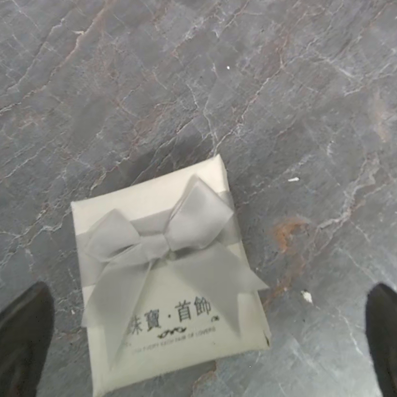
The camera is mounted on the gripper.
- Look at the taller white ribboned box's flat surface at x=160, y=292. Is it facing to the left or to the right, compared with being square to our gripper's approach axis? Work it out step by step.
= Normal (right, down, forward): x=-0.15, y=0.03, z=-0.99
Fingers: x=0.03, y=-0.66, z=0.75
Result: to the left
